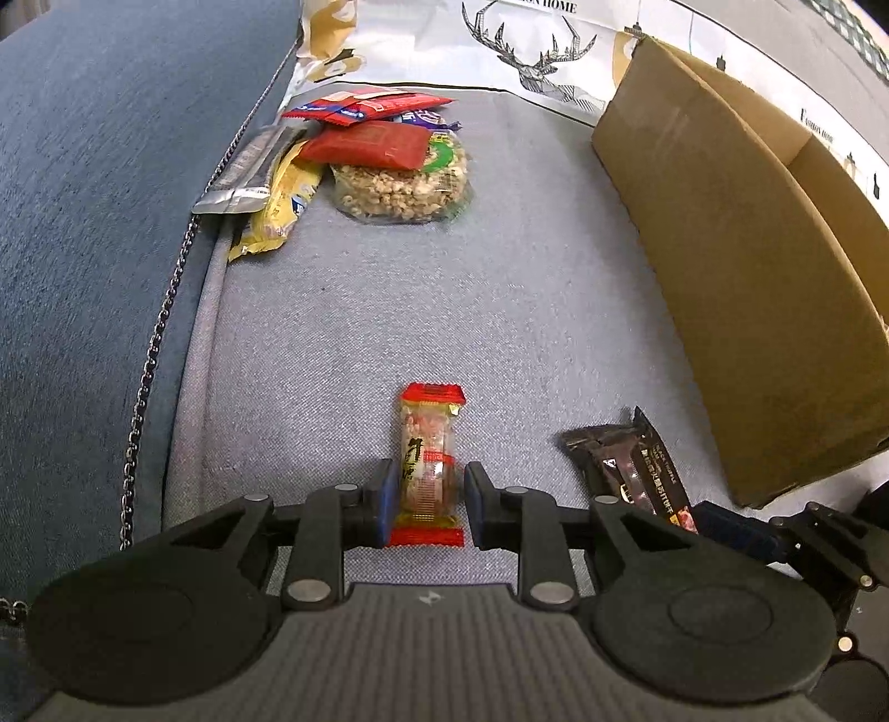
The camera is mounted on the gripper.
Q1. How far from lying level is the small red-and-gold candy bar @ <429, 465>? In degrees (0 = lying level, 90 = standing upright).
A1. 3°

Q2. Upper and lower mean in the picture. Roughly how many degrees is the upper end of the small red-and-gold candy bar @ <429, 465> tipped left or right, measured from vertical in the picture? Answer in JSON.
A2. {"direction": "left", "degrees": 1}

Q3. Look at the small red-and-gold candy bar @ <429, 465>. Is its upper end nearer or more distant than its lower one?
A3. more distant

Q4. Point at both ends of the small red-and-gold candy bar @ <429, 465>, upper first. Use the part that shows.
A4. <428, 383> and <430, 547>

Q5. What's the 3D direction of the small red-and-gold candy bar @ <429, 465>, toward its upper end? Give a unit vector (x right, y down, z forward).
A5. (-0.03, -0.86, 0.50)

